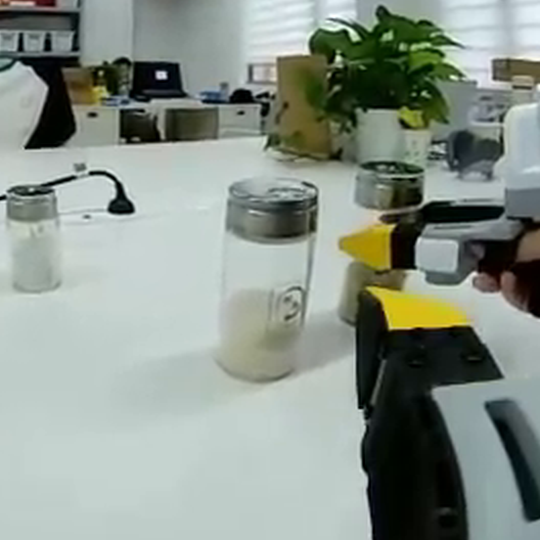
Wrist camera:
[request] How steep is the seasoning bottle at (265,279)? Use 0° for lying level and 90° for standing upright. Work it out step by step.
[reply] Ends: lower (251,380); upper (274,178)
Axis, upper to lower (right, down, forward): x=-0.08, y=0.91, z=0.40
Up: x=0.08, y=-0.91, z=-0.41
Result: 89°
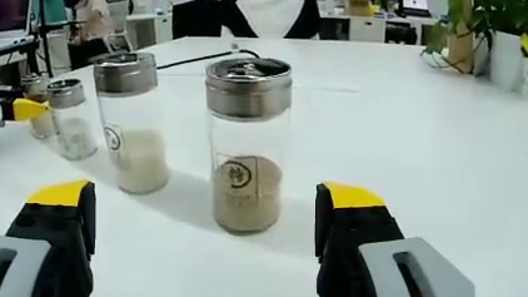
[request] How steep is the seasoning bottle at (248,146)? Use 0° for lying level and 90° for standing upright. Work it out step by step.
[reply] Ends: lower (243,232); upper (249,59)
Axis, upper to lower (right, down, forward): x=-0.04, y=0.87, z=0.50
Up: x=0.03, y=-0.85, z=-0.53
Result: 88°
